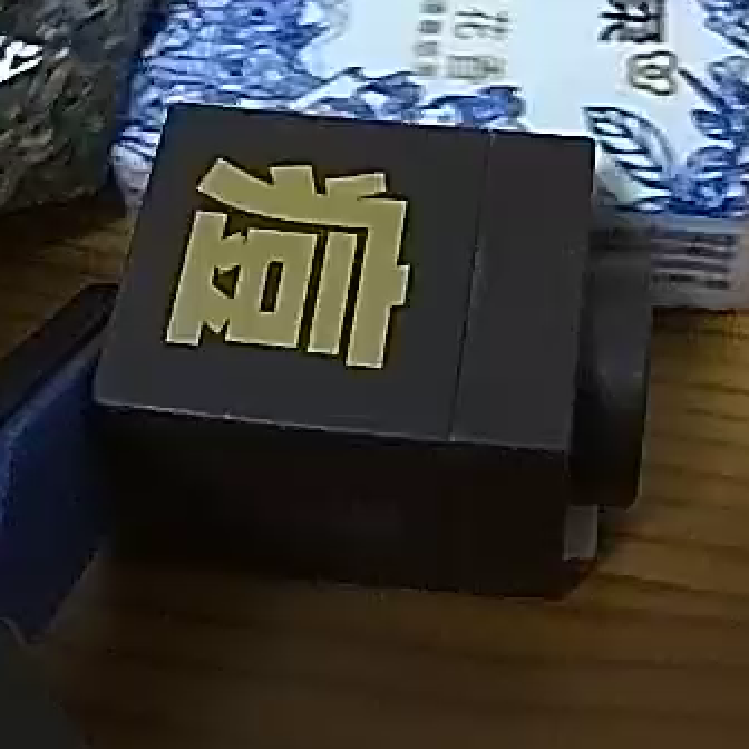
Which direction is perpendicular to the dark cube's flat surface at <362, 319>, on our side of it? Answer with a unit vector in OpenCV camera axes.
(0.00, -0.48, -0.88)
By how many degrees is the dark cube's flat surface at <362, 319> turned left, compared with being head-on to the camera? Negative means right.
0
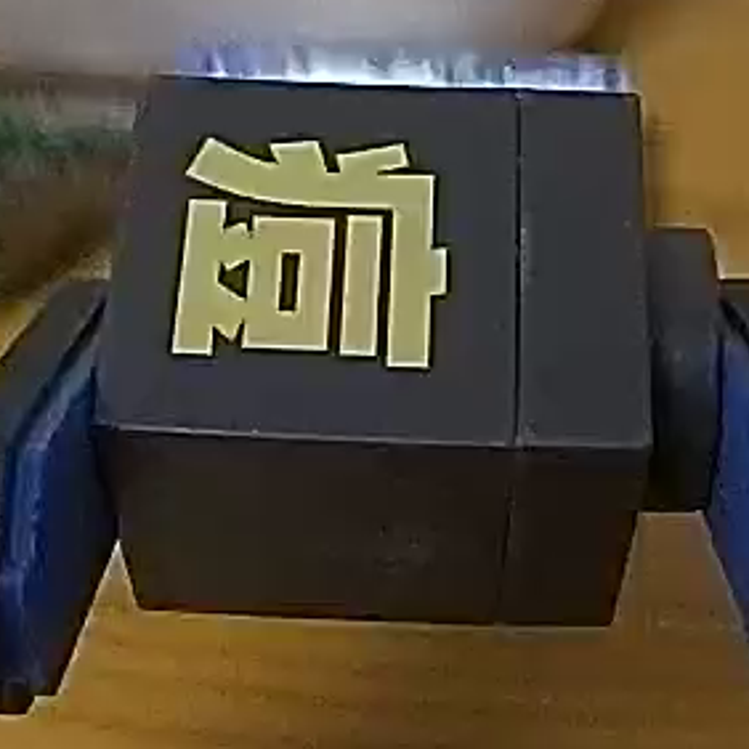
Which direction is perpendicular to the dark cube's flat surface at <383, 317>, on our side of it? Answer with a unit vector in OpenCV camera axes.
(0.02, -0.57, -0.82)
